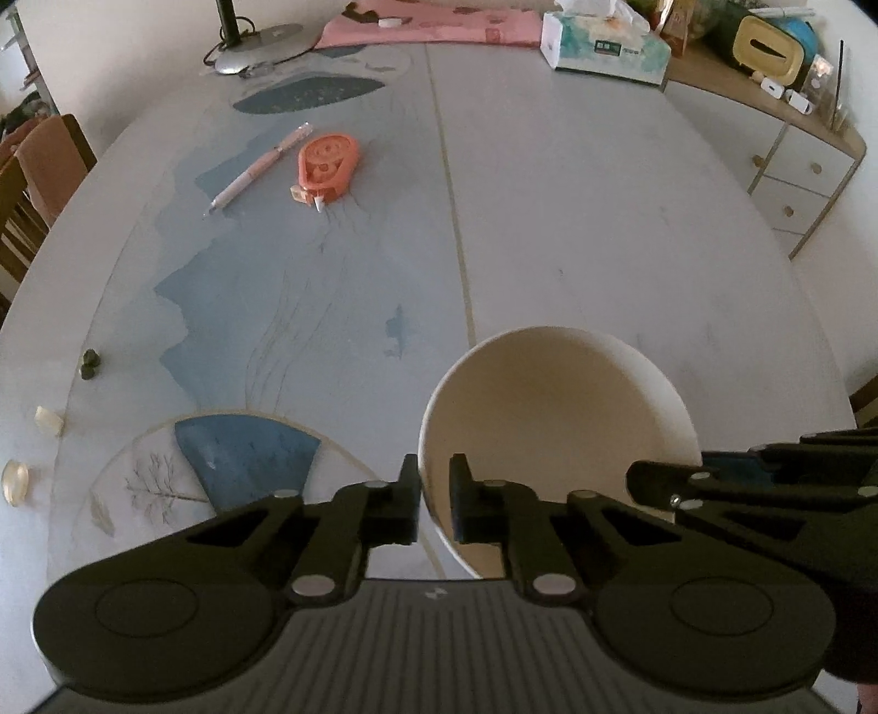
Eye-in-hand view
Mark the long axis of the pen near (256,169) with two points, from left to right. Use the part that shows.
(205,217) and (311,125)
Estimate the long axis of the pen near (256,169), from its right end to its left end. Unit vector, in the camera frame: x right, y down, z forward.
[-0.47, 0.78, -0.41]
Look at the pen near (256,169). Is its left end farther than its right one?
no
